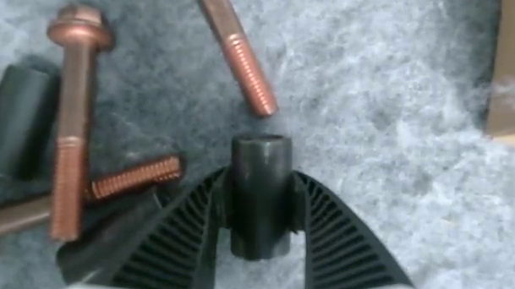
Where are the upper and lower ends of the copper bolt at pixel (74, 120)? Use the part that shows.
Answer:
(83, 5) and (66, 240)
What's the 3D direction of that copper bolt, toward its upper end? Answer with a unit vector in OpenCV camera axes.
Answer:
[-0.08, -0.97, 0.22]
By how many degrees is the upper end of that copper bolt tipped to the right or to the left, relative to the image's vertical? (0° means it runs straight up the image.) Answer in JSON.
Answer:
{"direction": "right", "degrees": 4}
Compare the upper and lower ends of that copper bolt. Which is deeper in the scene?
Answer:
The upper end.
